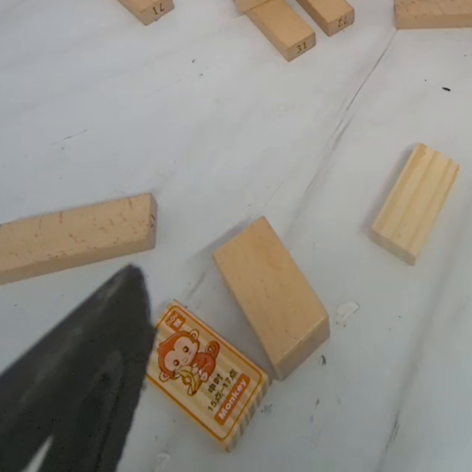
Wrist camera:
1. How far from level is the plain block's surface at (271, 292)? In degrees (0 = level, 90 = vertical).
0°
